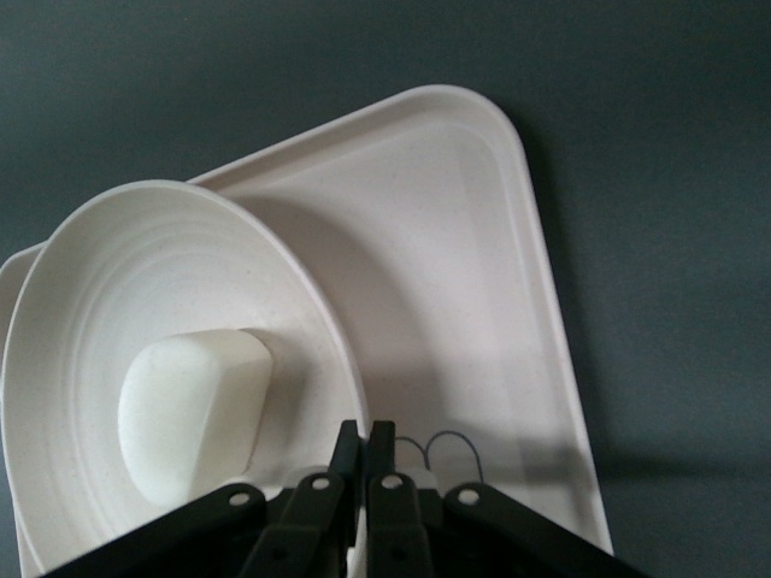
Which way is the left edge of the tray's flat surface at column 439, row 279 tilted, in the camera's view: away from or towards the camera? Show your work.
Normal (right, down, forward): (-0.41, -0.01, -0.91)
Result: Away.
